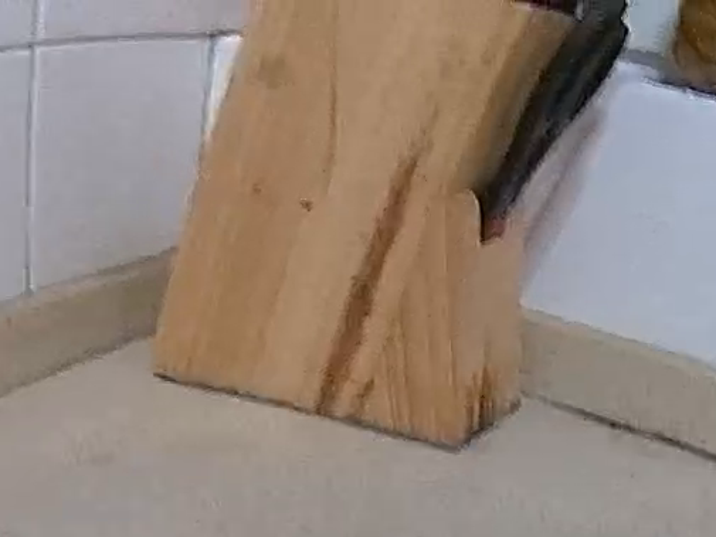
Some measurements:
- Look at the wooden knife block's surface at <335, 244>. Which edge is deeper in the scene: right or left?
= The left edge.
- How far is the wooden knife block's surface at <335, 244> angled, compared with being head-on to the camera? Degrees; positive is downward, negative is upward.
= 9
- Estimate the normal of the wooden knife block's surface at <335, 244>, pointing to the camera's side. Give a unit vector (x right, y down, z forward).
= (-0.47, 0.16, -0.87)
